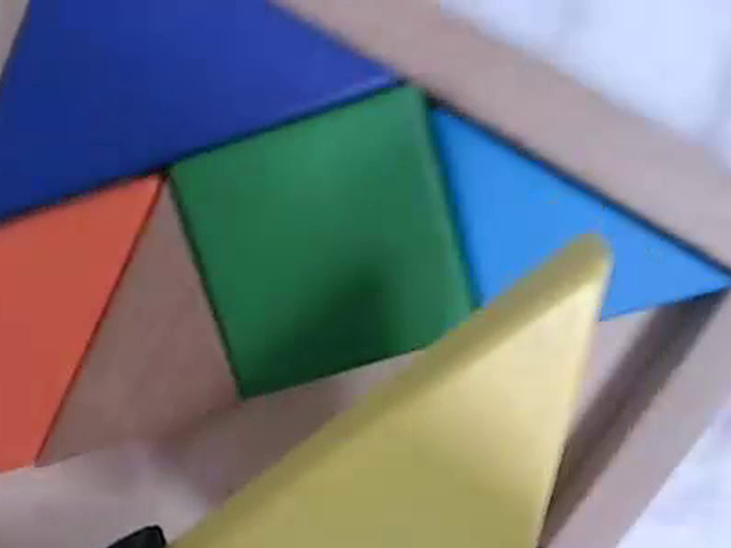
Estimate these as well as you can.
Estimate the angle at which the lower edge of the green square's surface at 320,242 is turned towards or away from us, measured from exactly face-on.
9° away
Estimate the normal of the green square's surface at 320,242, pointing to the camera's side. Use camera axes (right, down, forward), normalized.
(0.08, 0.19, -0.98)
